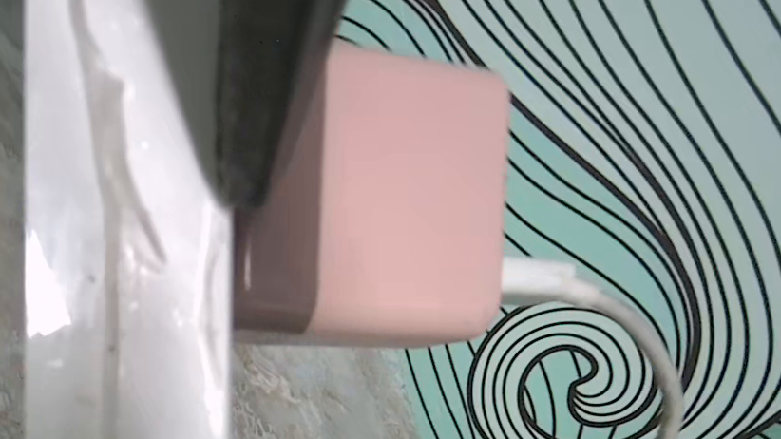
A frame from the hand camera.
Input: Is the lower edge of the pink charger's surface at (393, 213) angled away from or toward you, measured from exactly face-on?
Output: Toward me
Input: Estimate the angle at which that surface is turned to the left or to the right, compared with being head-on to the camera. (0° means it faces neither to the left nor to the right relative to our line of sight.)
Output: 38 degrees to the right
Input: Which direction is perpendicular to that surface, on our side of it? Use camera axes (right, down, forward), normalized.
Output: (0.59, -0.25, -0.76)
